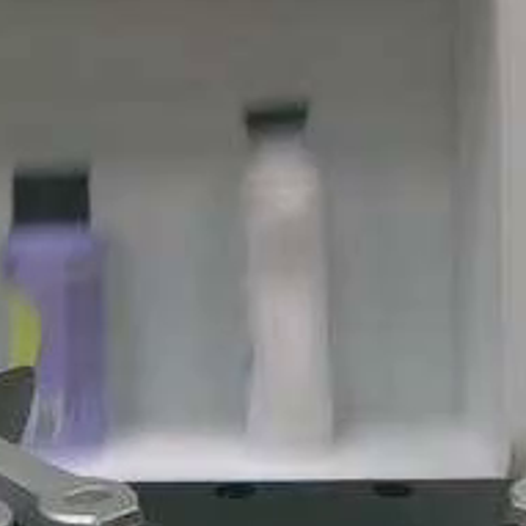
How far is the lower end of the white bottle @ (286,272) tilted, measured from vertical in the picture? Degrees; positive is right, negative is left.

3

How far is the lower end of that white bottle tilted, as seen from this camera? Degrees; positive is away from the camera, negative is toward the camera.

5

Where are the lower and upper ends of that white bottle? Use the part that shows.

(294,447) and (277,103)

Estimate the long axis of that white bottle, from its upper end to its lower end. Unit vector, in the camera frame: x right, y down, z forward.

[0.05, 1.00, 0.08]

